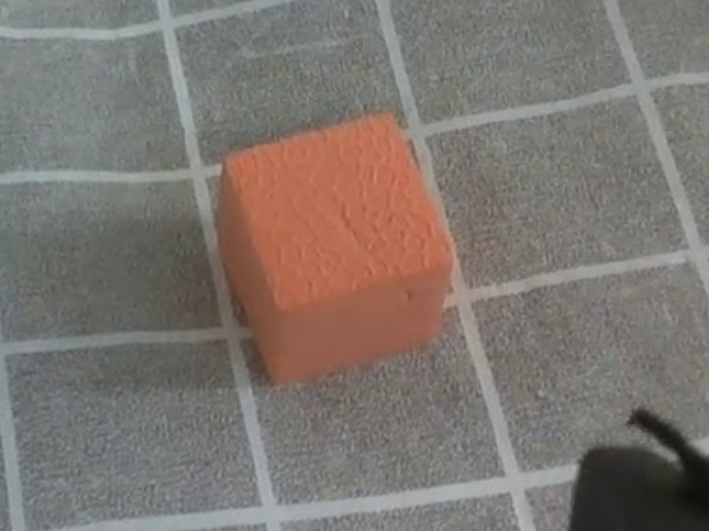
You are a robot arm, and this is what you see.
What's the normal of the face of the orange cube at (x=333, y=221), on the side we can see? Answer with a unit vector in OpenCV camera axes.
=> x=0.12, y=-0.46, z=-0.88
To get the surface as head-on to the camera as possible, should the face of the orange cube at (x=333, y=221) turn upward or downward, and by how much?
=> Turn it down by 29°.
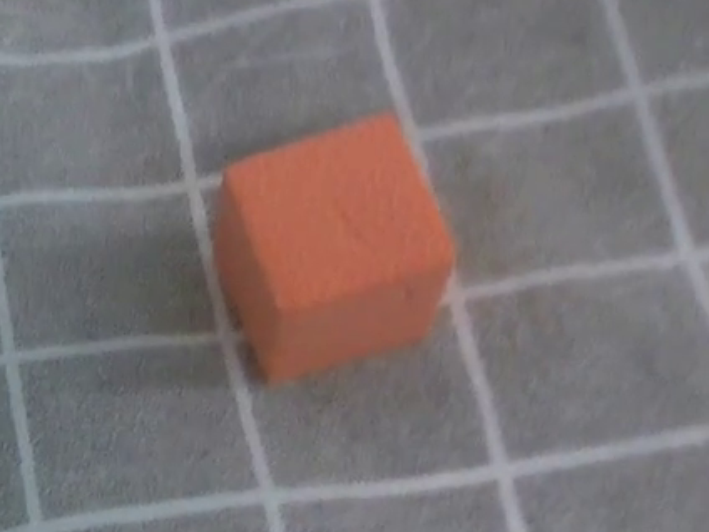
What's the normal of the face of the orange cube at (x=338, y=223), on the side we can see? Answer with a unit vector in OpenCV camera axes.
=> x=0.10, y=-0.42, z=-0.90
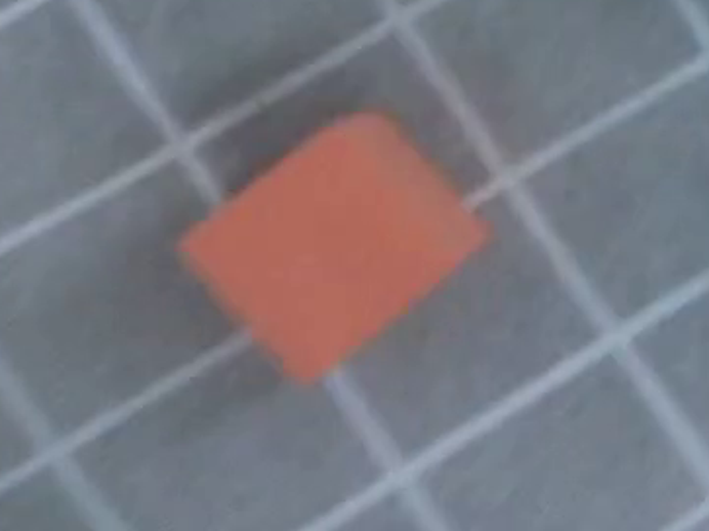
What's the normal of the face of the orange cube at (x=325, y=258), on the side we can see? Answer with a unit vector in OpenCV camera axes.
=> x=-0.24, y=0.18, z=-0.96
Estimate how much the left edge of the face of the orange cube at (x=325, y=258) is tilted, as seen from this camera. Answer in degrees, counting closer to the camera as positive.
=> -15
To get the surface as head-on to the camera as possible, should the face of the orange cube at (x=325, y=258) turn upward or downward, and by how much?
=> Turn it up by 10°.
